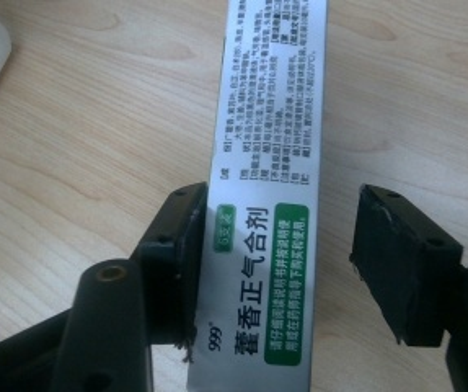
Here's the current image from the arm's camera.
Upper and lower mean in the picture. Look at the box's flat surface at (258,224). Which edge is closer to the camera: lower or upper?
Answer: lower
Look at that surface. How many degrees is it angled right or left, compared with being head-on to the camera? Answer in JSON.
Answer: {"direction": "left", "degrees": 4}
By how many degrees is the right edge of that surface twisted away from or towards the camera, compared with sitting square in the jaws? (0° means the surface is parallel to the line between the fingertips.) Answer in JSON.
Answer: {"direction": "towards", "degrees": 6}
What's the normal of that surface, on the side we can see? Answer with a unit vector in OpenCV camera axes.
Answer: (-0.14, -0.22, -0.97)
